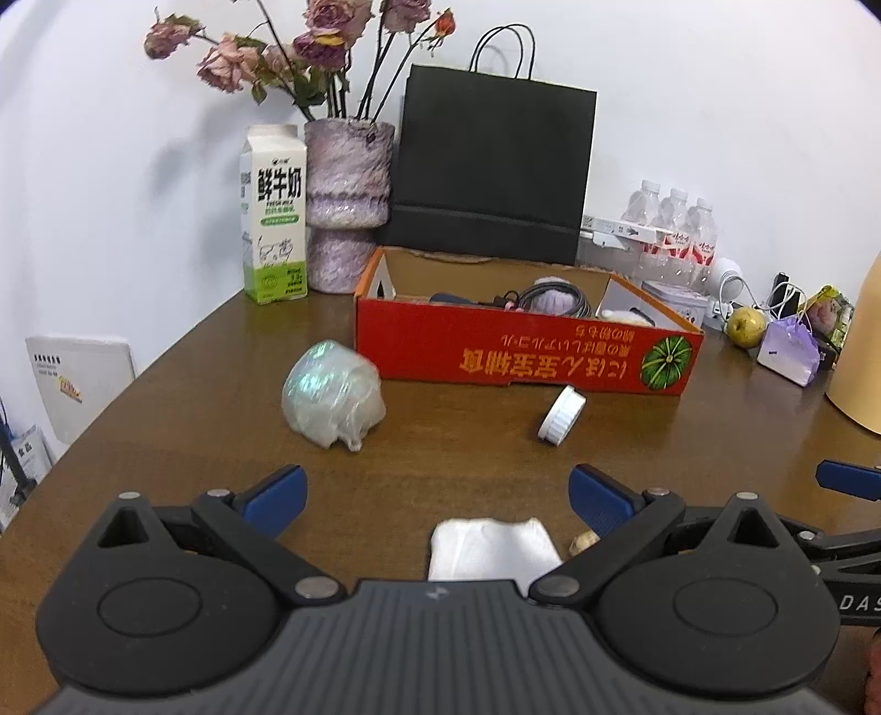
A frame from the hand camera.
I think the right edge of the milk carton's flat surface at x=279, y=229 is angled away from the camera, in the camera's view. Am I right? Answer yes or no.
Yes.
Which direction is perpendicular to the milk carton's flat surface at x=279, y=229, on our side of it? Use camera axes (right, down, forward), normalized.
x=0.63, y=0.37, z=-0.68
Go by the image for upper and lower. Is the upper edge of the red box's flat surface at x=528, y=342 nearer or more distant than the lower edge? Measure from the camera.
Nearer.
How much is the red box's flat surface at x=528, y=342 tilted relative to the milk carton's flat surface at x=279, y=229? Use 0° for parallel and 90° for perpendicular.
36°.
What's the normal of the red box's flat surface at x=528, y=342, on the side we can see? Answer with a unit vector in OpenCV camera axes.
x=0.05, y=0.47, z=-0.88
